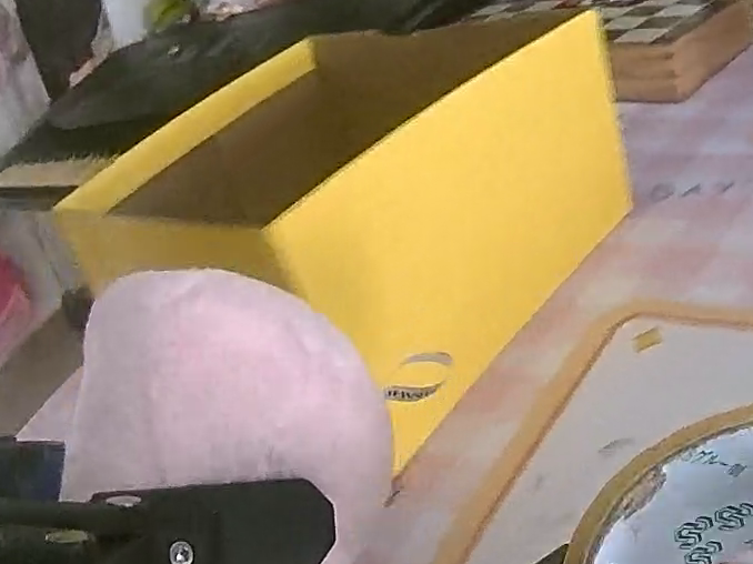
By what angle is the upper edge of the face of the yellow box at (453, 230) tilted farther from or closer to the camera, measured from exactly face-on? closer by 7 deg
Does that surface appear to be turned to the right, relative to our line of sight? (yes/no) yes
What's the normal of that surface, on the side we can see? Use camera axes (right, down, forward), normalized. (0.67, 0.11, -0.73)
